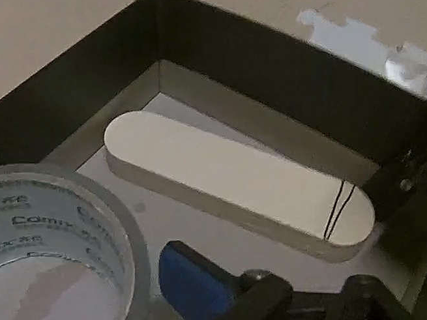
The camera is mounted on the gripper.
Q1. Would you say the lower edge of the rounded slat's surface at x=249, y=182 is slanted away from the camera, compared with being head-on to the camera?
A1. no

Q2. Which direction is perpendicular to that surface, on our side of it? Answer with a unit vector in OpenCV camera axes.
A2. [0.07, -0.63, -0.77]

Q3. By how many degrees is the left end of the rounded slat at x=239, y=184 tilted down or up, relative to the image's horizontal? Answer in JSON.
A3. {"direction": "up", "degrees": 21}

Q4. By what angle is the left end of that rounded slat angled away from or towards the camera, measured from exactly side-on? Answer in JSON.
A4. {"direction": "away", "degrees": 8}

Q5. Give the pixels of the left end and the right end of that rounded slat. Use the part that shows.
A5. x=104, y=132 and x=372, y=238

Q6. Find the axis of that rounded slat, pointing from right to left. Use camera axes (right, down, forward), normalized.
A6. [-0.92, -0.34, 0.20]

